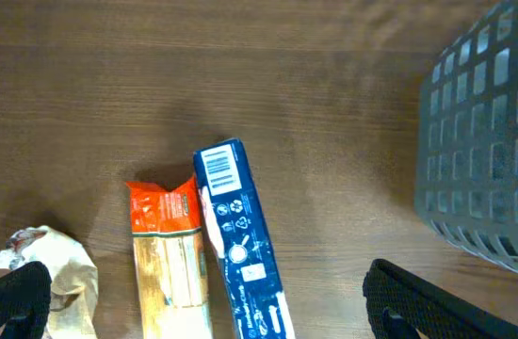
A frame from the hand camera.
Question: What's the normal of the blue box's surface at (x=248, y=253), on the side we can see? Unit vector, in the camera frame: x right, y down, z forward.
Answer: (0.05, -0.04, -1.00)

